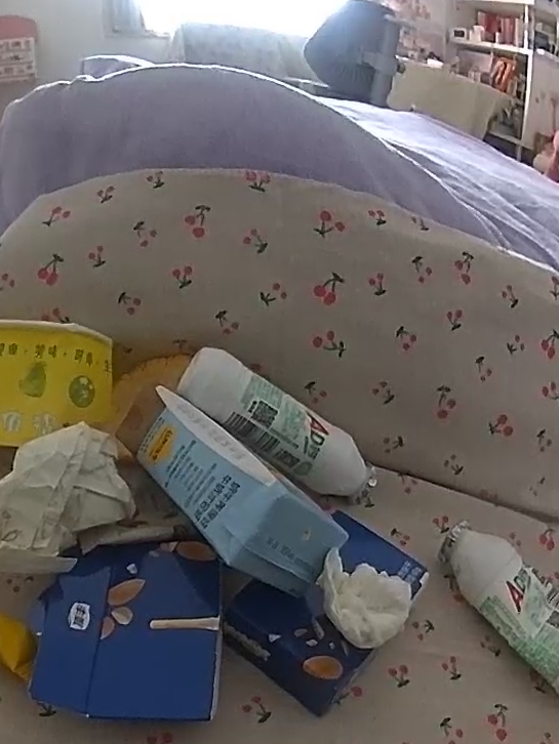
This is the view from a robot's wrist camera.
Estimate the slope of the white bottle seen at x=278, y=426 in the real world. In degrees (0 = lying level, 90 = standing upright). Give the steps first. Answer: Ends: left x=190, y=363; right x=363, y=495
Axis, right to left (right, down, forward): x=-0.78, y=-0.58, z=-0.24
Up: x=0.18, y=-0.87, z=-0.47
Result: 28 deg
